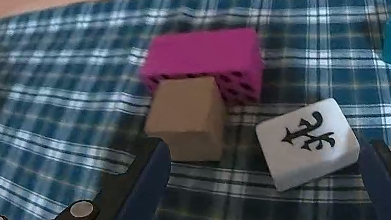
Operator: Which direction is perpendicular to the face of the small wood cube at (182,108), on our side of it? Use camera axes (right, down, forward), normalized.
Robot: x=-0.31, y=-0.53, z=-0.79
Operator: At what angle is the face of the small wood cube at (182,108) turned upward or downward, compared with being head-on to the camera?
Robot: 35° upward
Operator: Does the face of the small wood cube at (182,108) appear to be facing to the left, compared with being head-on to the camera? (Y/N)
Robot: Y
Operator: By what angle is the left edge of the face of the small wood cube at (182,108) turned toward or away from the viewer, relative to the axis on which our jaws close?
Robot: 9° away from the viewer
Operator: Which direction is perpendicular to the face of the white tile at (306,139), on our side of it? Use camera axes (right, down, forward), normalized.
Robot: x=-0.32, y=-0.54, z=-0.78
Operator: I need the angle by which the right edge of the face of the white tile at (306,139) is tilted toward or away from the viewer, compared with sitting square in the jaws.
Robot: 10° toward the viewer
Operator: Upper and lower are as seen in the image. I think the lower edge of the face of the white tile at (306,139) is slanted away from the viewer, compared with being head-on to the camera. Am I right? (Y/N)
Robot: N
